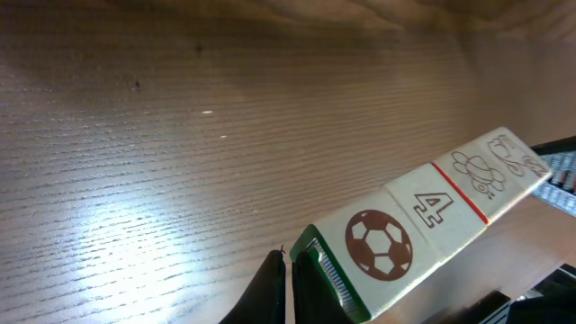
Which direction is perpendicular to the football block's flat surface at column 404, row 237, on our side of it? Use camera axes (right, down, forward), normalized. [0.24, -0.57, -0.79]
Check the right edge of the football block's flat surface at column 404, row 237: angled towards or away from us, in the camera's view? away
